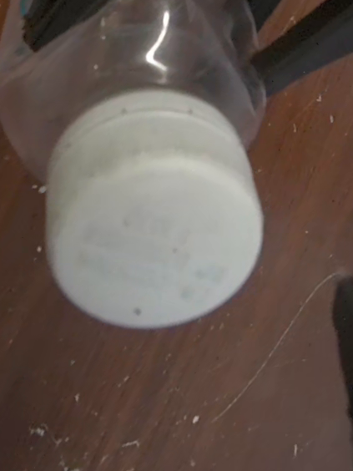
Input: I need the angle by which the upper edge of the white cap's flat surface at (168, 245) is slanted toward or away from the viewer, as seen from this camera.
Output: Toward the viewer by 40 degrees.
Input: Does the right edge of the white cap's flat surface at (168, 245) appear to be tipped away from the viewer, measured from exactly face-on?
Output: Yep.
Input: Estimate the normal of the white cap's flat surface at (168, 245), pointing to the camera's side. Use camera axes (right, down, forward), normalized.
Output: (0.15, 0.63, -0.76)
